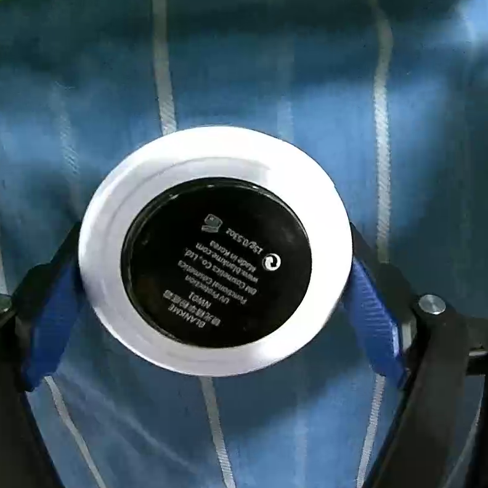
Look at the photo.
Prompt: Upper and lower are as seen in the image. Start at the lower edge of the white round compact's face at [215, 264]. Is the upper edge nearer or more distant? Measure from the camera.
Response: Nearer.

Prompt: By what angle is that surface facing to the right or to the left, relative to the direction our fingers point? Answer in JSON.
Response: {"direction": "left", "degrees": 3}

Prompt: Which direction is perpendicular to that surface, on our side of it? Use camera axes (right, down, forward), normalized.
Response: [0.05, 0.25, -0.97]

